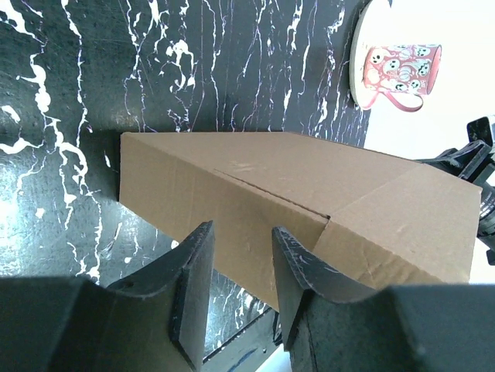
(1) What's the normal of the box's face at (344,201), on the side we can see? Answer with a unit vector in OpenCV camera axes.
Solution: [0.16, -0.93, -0.34]
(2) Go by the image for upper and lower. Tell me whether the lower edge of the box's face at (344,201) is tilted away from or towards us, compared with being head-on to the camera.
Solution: Towards us.
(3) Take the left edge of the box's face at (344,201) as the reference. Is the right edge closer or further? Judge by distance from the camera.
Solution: Further.
